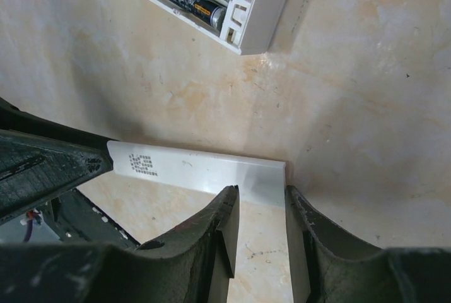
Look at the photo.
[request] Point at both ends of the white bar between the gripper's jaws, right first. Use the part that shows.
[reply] column 287, row 184 and column 104, row 155
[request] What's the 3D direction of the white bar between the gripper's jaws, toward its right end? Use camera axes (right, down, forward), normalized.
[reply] x=0.83, y=0.09, z=-0.55
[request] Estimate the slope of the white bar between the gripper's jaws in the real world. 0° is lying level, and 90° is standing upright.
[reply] 6°
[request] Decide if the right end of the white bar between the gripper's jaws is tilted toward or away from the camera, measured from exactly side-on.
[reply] toward
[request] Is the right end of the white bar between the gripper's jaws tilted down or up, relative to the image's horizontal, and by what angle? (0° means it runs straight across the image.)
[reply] down by 9°
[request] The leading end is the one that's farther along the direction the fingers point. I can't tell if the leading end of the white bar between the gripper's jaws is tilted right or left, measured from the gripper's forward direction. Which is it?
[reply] left
